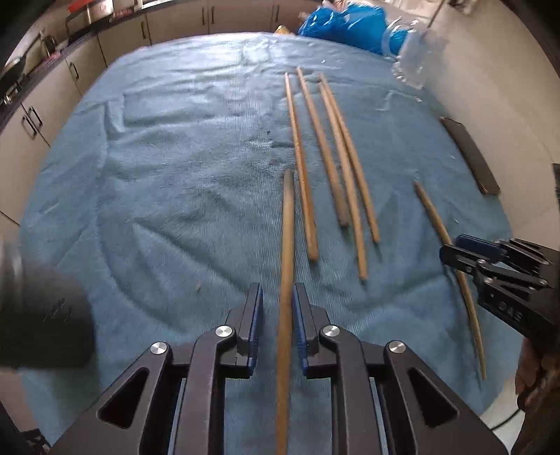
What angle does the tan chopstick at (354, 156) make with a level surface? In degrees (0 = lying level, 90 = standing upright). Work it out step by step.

Ends: upper (320, 73); lower (376, 243)
Axis, lower to upper (right, down, forward): (-0.05, -0.92, 0.39)
Up: (0.13, -0.39, -0.91)
Result: 0°

